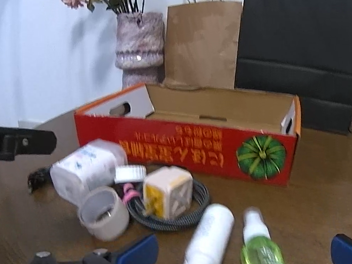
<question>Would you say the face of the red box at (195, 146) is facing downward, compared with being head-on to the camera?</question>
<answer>yes</answer>
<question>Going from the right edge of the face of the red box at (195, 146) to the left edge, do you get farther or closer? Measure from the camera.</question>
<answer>farther</answer>
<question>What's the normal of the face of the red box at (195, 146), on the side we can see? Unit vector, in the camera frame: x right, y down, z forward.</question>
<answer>(-0.39, 0.38, -0.84)</answer>
